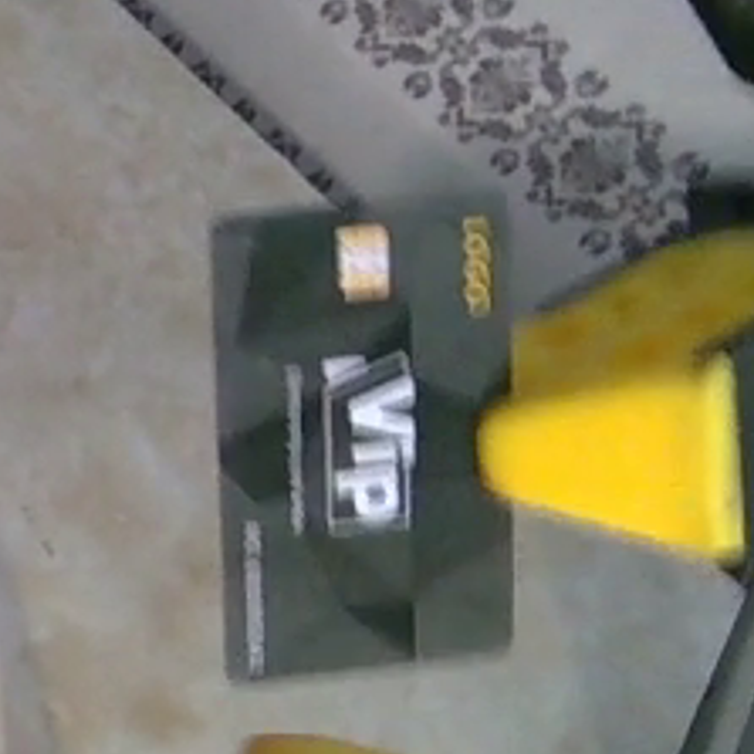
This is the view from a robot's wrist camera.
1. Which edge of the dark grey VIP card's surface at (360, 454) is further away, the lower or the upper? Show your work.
Normal (right, down, forward): (0.48, 0.15, -0.86)
Result: The lower edge
